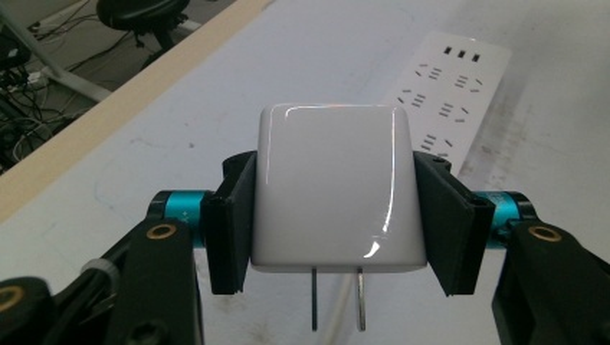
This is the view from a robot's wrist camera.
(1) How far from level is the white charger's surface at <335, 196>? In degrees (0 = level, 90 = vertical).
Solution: 14 degrees.
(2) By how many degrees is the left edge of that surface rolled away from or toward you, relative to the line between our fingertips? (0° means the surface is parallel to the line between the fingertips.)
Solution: Away from me by 2 degrees.
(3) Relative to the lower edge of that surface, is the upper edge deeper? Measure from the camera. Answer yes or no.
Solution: Yes.
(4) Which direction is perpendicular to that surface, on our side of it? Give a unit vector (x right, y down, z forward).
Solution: [-0.04, -0.35, -0.94]
